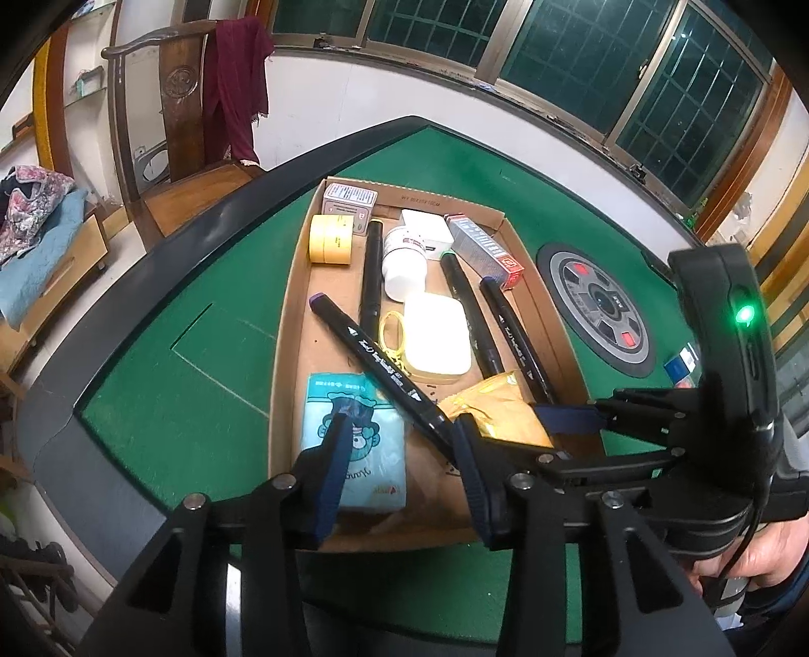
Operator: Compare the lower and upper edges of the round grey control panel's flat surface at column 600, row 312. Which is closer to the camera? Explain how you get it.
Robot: Normal (right, down, forward): (0.28, -0.59, -0.76)
Result: lower
